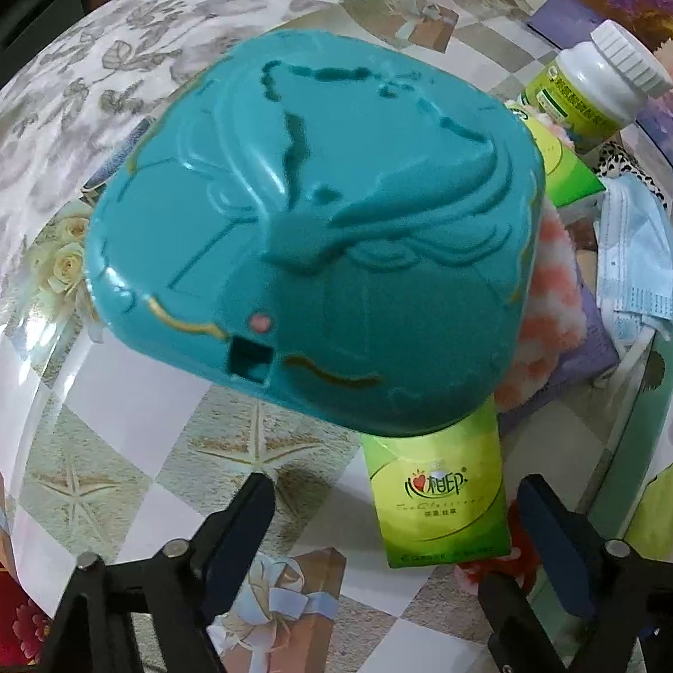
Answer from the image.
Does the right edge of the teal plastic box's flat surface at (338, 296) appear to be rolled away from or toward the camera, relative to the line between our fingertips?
Away from the camera
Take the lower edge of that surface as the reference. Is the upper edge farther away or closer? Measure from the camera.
Farther away
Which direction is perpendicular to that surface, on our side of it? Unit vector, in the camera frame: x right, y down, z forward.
[0.10, -0.08, -0.99]
